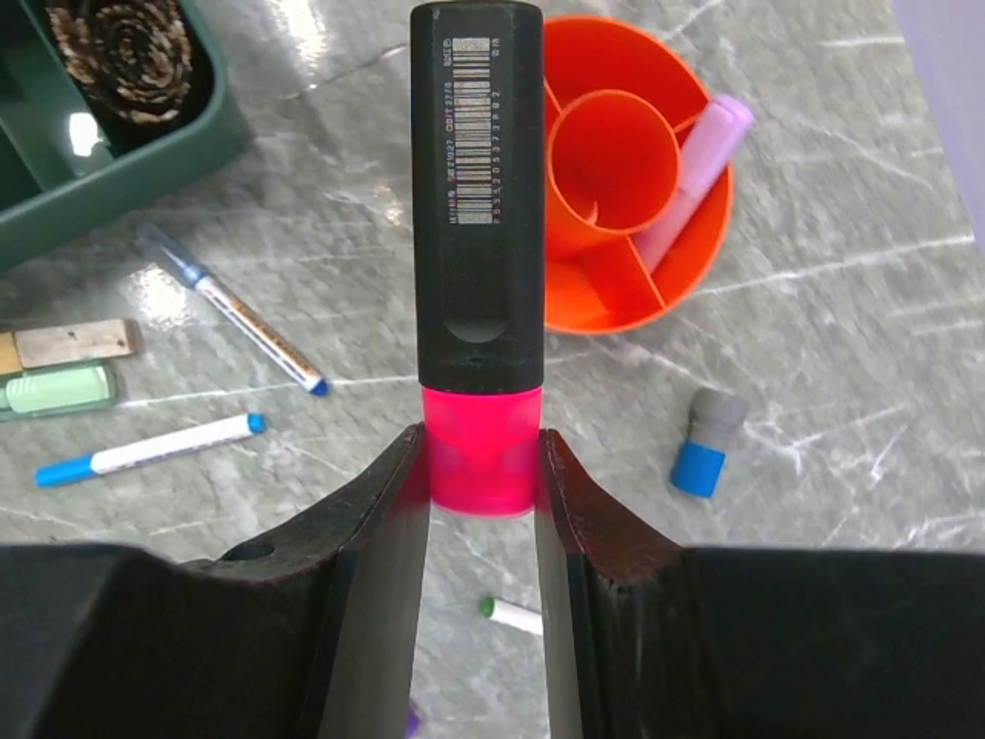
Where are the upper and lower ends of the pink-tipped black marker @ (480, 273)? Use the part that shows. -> (478, 0) and (481, 515)
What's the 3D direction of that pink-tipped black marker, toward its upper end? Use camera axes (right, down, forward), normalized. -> x=0.00, y=-0.95, z=-0.30
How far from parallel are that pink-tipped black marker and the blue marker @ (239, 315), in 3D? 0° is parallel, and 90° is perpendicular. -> 47°
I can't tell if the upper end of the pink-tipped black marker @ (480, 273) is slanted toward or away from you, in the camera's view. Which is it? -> Toward
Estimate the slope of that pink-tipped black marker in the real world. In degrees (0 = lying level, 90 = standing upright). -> 13°
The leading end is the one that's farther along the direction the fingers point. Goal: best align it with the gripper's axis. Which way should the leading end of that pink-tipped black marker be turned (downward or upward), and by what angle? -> Turn it down by 57°
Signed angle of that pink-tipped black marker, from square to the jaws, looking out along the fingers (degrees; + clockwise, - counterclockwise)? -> 1
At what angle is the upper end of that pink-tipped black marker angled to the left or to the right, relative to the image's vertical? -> 0°
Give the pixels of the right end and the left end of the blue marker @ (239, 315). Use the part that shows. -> (327, 392) and (139, 227)
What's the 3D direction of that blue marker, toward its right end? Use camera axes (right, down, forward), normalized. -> x=0.73, y=0.67, z=0.13
